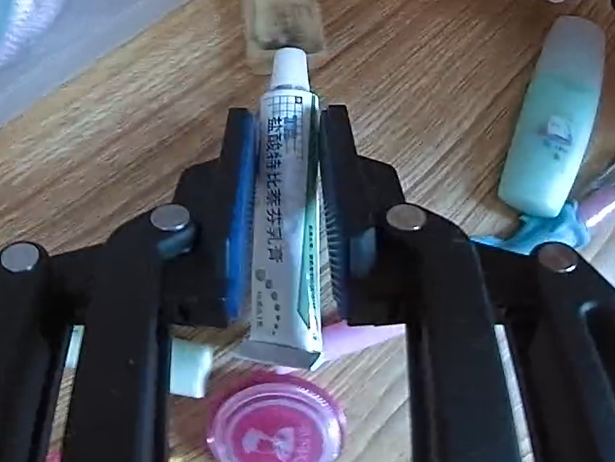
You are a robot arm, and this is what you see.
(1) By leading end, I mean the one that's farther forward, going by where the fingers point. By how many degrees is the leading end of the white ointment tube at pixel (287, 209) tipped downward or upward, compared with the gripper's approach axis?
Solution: up by 30°
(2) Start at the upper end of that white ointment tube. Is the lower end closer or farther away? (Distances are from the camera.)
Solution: closer
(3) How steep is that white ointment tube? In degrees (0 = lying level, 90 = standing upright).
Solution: 11°
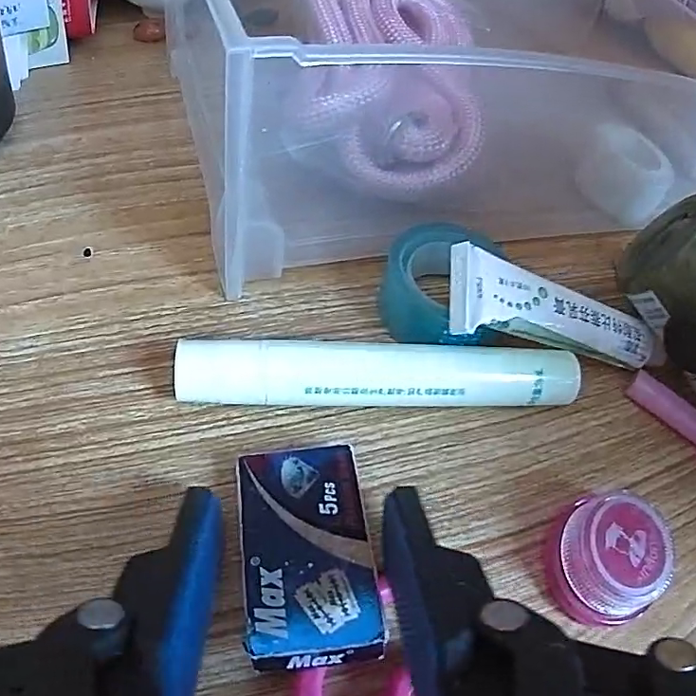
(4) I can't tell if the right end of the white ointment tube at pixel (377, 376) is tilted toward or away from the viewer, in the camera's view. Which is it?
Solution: away
